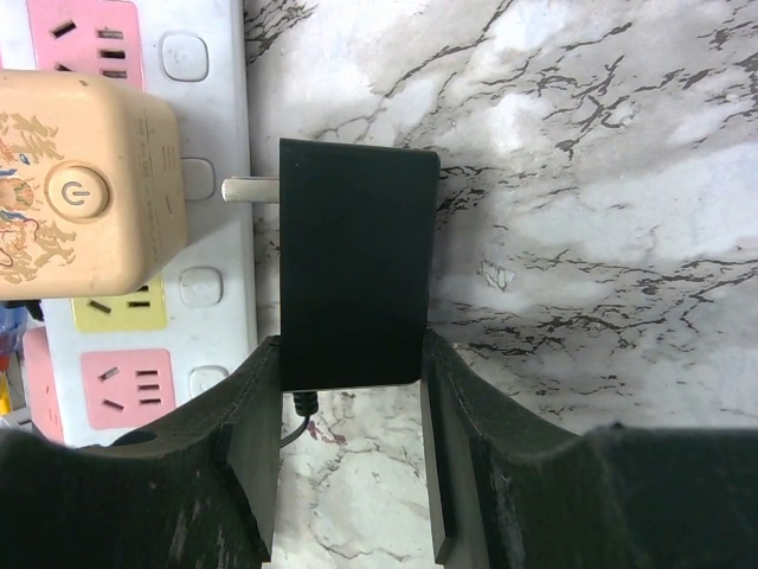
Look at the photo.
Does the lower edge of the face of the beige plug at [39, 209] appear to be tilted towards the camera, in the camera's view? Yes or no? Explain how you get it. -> Normal (right, down, forward): [0.19, 0.27, -0.94]
Result: No
